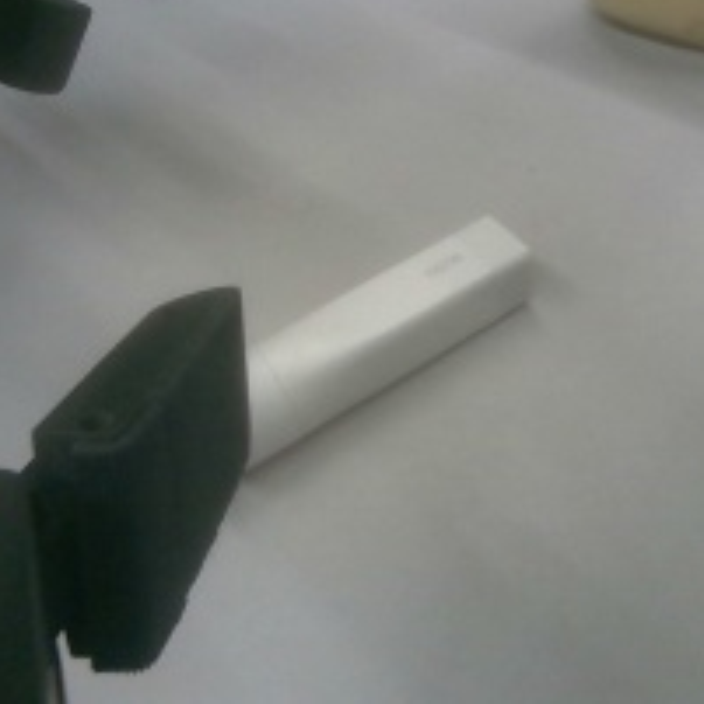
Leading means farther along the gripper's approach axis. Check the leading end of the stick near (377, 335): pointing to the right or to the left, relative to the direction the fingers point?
right
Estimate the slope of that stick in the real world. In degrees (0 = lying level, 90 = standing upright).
3 degrees
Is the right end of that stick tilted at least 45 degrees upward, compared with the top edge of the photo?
no
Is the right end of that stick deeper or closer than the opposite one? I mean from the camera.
deeper
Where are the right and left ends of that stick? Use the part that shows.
(528, 249) and (220, 423)
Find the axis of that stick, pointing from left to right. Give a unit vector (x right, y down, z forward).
x=0.85, y=-0.48, z=0.24
